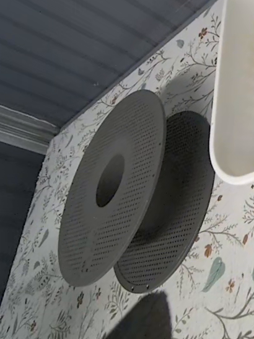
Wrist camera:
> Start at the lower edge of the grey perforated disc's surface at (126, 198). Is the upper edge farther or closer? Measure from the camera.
farther
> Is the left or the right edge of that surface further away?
left
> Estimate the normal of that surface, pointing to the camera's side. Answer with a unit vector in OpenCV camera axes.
(-0.86, -0.29, -0.42)
